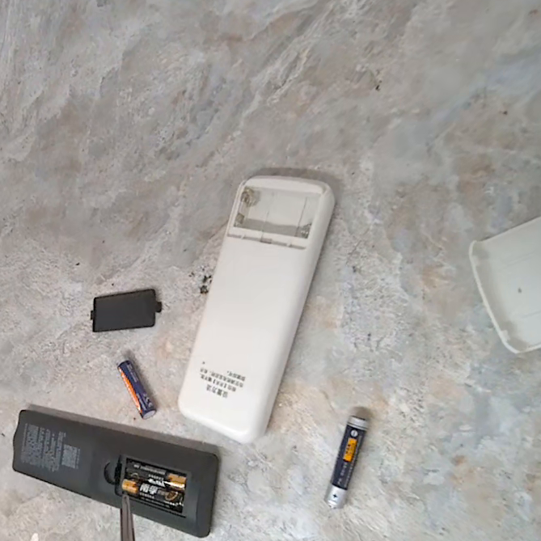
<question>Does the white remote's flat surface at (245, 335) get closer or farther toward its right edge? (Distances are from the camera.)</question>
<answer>closer</answer>
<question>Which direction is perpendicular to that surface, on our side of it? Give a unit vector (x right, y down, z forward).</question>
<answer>(-0.40, -0.23, -0.89)</answer>
